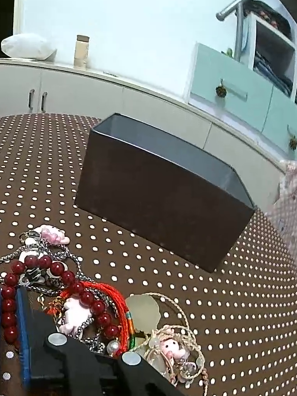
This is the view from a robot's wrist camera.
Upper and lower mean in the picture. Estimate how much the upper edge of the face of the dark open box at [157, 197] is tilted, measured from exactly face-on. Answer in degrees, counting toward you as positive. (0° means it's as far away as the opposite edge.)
26
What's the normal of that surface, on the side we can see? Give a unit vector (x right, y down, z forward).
[-0.14, 0.44, -0.89]
